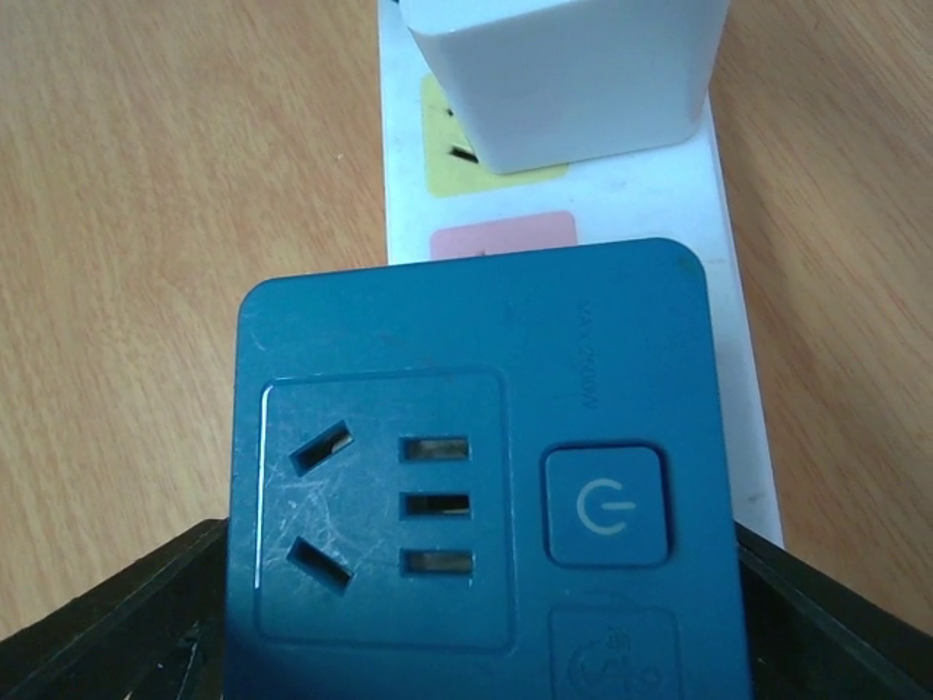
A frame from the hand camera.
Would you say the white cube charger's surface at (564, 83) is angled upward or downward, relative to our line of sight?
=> Downward
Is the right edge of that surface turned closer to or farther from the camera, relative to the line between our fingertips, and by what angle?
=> 3 degrees farther from the camera
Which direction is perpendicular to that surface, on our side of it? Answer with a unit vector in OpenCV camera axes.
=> (0.05, 0.99, -0.15)
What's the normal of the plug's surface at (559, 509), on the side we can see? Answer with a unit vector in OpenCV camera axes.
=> (-0.18, -0.19, -0.97)
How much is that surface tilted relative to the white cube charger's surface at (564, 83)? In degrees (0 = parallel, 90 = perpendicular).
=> 87 degrees
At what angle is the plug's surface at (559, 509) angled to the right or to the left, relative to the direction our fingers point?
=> 12 degrees to the left
